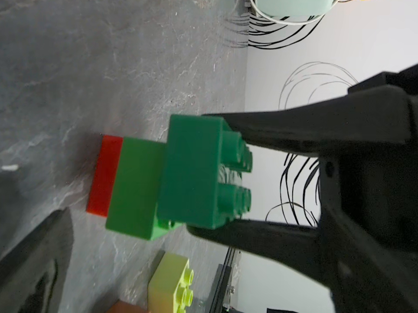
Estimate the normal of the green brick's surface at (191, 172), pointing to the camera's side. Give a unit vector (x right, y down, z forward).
[-0.20, -0.10, -0.98]
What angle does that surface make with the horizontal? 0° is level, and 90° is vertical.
89 deg
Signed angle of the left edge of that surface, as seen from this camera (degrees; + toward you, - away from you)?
-14
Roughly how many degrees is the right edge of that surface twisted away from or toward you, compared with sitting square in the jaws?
14 deg toward me
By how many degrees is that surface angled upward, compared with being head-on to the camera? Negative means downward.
3
